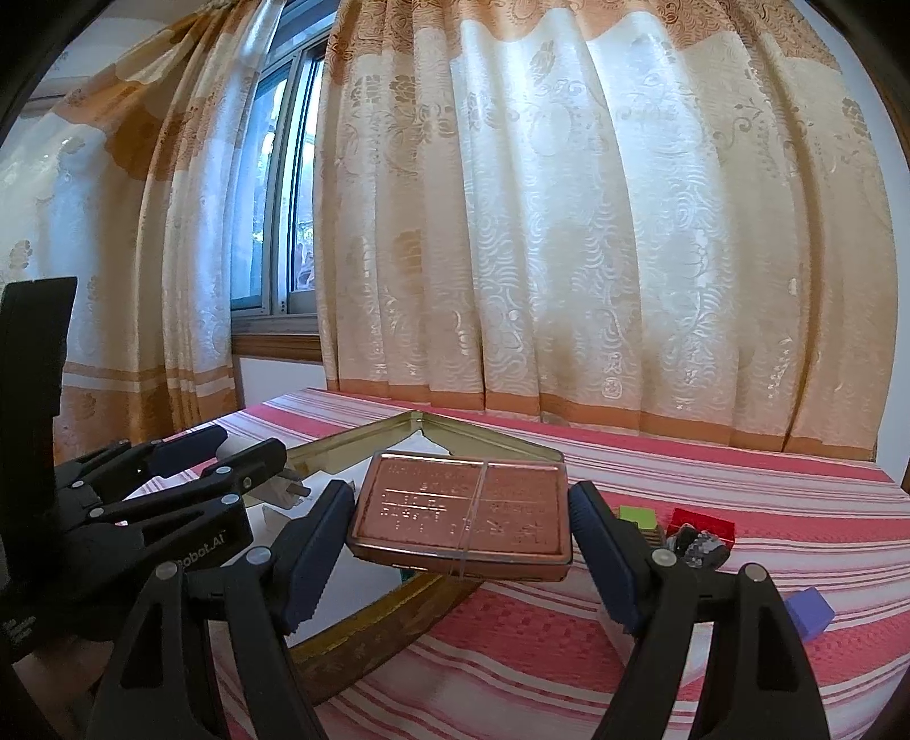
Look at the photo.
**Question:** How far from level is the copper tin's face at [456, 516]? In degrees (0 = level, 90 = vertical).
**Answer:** 23°

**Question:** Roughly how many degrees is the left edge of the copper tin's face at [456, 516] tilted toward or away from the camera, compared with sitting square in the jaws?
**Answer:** 2° away

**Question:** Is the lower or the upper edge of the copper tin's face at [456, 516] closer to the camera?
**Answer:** Lower

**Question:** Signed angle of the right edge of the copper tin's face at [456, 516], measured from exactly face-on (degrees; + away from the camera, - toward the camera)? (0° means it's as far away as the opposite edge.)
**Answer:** -2

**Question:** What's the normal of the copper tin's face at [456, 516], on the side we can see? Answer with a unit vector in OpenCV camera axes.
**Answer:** (-0.03, -0.81, -0.58)

